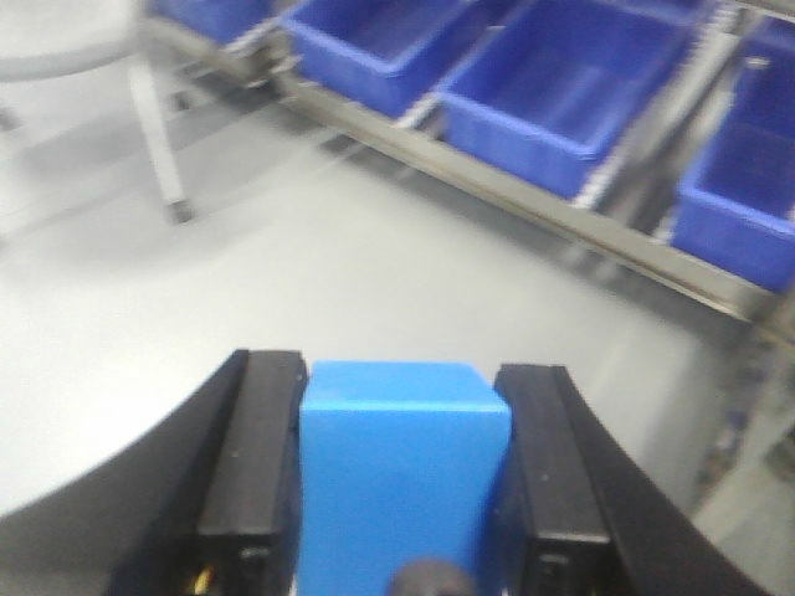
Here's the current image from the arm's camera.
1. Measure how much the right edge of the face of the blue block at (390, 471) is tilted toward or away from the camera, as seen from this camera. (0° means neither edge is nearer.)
2 degrees away from the camera
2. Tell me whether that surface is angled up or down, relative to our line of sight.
down
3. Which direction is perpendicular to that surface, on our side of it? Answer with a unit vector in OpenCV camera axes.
x=0.05, y=0.23, z=-0.97
